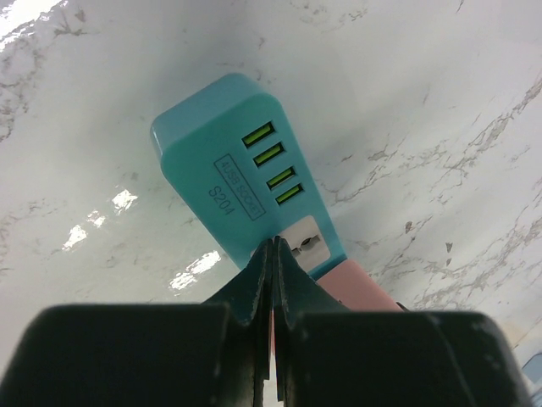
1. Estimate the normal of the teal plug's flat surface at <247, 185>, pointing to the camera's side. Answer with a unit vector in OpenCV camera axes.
(0.34, 0.50, -0.80)
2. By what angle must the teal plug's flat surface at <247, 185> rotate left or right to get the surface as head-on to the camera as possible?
Turn it left by 18 degrees.
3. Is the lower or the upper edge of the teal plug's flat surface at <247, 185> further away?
Lower.
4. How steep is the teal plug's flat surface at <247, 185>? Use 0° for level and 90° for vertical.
2 degrees.
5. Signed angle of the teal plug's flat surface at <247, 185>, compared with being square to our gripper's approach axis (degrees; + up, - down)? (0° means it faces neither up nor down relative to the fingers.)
18
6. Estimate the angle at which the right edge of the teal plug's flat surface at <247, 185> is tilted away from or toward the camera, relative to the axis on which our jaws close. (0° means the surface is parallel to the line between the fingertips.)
Away by 20 degrees.
